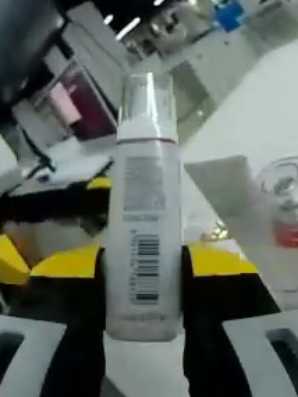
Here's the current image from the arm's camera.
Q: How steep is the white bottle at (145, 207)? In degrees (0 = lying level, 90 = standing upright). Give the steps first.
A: Ends: upper (149, 73); lower (142, 340)
Axis, lower to upper (right, down, forward): [0.02, -0.94, 0.33]
Up: [-0.57, -0.73, -0.38]
Result: 33°
